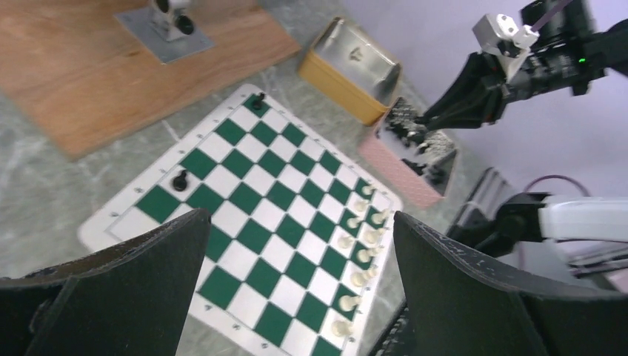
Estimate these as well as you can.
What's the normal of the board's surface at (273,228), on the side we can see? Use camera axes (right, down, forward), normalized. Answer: [0.47, -0.47, -0.75]
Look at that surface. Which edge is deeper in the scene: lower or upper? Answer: the upper edge
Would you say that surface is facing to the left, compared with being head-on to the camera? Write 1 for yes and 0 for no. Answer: 0
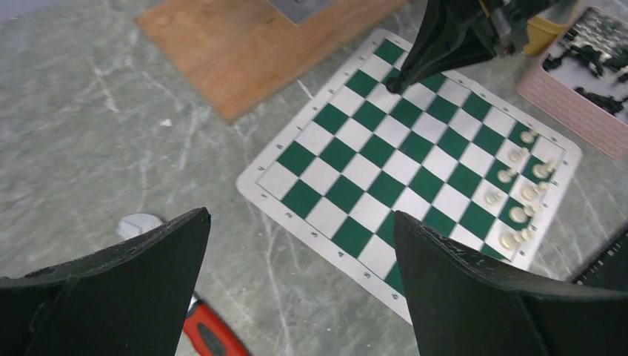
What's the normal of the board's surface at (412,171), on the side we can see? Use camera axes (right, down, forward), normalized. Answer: [0.07, -0.36, -0.93]
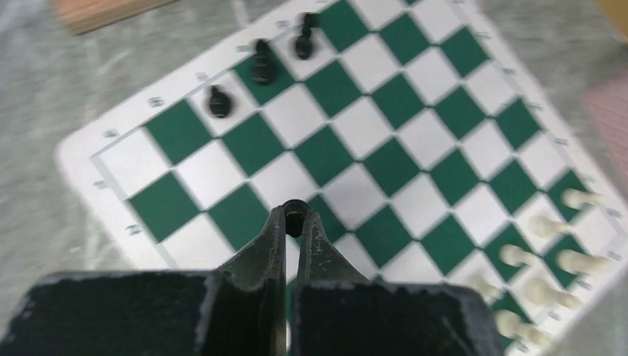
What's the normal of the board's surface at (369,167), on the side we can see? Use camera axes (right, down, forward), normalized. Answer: [0.14, -0.11, -0.98]
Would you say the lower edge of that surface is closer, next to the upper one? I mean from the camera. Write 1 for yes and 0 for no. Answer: 1
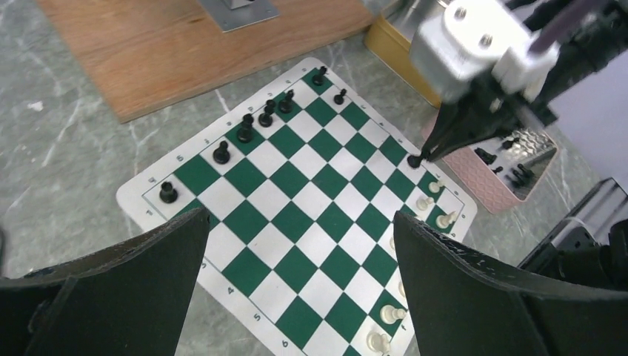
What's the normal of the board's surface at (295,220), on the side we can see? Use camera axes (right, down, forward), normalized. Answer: [0.33, -0.41, -0.85]
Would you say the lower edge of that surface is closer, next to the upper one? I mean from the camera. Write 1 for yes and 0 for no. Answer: 1
